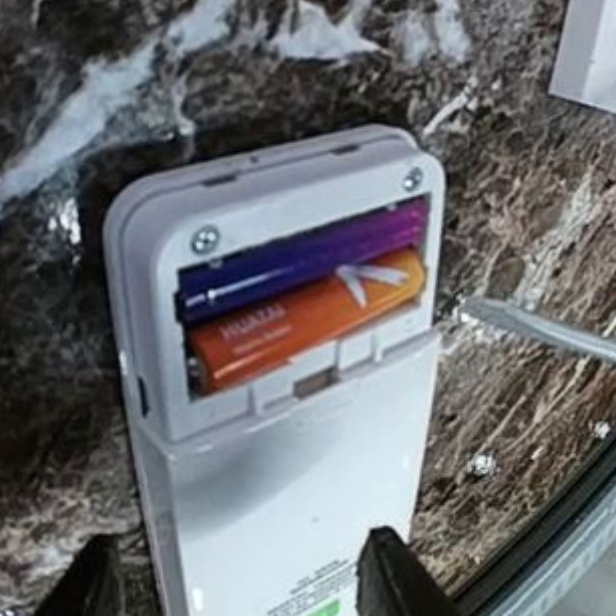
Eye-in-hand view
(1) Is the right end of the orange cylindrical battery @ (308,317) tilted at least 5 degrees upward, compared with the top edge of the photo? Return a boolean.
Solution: True
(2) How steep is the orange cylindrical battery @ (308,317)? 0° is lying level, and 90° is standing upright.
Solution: 2 degrees.
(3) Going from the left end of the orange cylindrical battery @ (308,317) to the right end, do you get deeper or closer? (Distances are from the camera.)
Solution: Deeper.
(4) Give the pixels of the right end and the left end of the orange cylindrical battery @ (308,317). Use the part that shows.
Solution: (422,265) and (193,367)
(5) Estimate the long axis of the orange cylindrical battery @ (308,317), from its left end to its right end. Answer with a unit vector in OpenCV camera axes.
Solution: [0.78, -0.34, 0.53]
